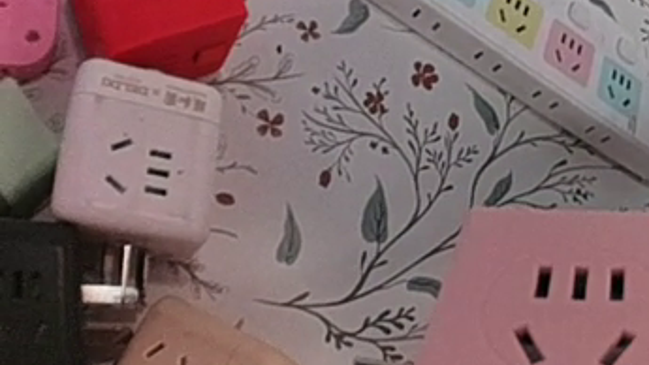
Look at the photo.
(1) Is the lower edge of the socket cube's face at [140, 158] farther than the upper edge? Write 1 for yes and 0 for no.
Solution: 0
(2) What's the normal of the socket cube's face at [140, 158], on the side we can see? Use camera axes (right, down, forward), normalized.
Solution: (0.34, -0.22, -0.91)
